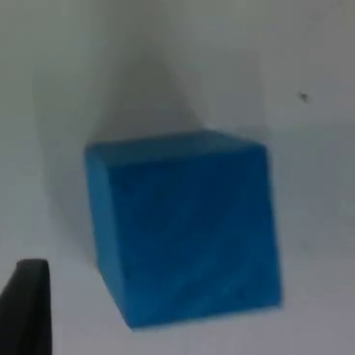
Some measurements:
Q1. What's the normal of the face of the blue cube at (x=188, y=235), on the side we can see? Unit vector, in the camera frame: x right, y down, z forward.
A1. x=0.30, y=0.09, z=-0.95

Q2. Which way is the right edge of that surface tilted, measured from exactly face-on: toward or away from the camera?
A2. Away from the camera.

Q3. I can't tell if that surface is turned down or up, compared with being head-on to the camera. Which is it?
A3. Down.

